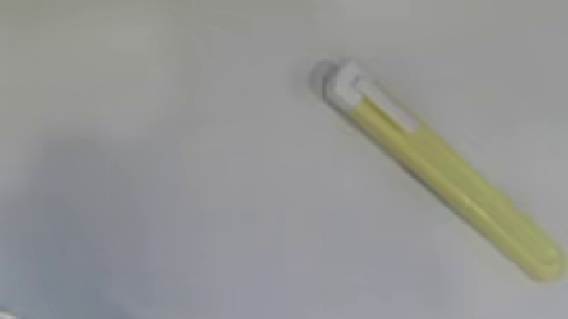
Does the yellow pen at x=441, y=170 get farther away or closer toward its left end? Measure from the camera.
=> closer
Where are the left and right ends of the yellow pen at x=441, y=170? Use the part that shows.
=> x=329, y=73 and x=561, y=274
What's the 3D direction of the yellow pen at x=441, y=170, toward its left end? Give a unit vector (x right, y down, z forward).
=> (-0.73, -0.62, -0.30)
